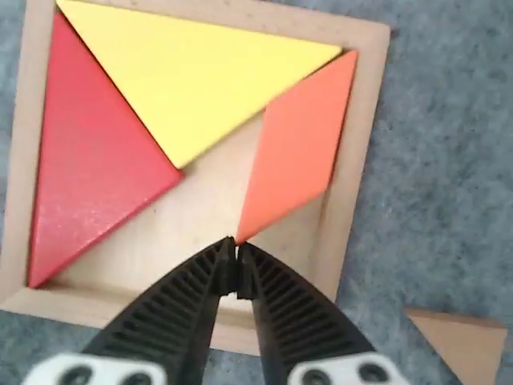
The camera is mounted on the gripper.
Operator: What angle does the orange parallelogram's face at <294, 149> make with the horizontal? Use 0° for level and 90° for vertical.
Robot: 2°
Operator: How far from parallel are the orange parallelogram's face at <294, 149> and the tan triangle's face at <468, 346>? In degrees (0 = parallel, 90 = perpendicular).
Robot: 7°
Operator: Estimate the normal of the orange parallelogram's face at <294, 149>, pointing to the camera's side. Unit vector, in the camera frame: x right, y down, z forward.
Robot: x=0.00, y=0.08, z=-1.00
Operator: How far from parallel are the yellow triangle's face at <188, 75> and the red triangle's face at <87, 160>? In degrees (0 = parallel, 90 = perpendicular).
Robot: 4°
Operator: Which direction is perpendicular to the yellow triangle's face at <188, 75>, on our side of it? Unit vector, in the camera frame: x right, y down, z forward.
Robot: x=0.01, y=0.05, z=-1.00
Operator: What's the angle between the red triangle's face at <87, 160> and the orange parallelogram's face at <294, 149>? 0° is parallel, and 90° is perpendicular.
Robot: 2°
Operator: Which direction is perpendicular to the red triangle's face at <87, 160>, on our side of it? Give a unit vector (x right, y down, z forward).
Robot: x=-0.04, y=0.10, z=-0.99
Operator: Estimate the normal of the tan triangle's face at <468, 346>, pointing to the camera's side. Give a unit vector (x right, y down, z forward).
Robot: x=-0.12, y=0.10, z=-0.99
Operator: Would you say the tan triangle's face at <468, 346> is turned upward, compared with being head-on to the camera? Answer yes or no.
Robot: no
